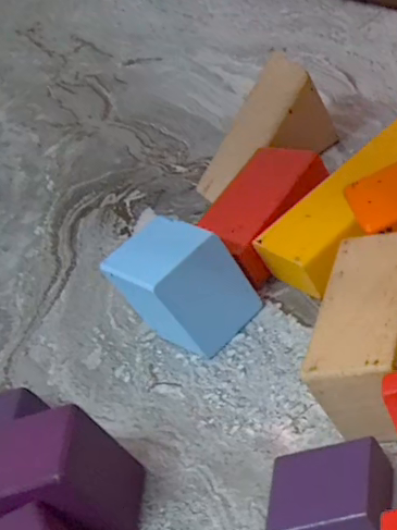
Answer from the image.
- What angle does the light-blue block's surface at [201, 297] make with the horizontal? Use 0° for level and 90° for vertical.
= 89°
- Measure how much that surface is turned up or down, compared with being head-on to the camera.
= 12° down
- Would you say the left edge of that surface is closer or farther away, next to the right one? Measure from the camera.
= closer
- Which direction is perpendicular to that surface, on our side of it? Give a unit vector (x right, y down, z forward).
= x=0.50, y=0.16, z=-0.85
